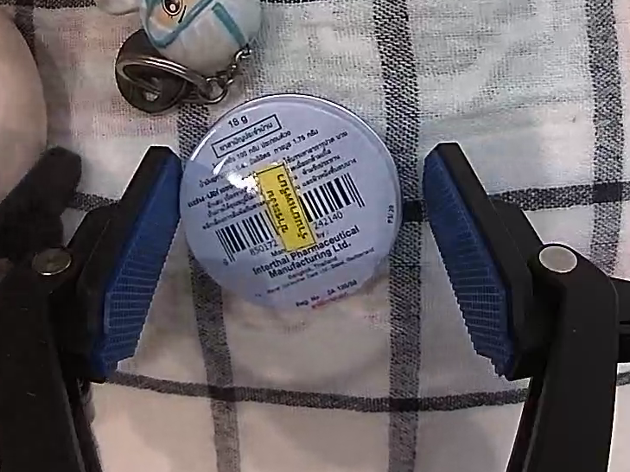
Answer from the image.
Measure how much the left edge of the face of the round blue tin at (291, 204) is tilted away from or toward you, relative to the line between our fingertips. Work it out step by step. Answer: Normal (right, down, forward): [-0.13, 0.29, -0.95]
Line between the fingertips: [1.00, 0.00, 0.03]
Result: 9 deg away
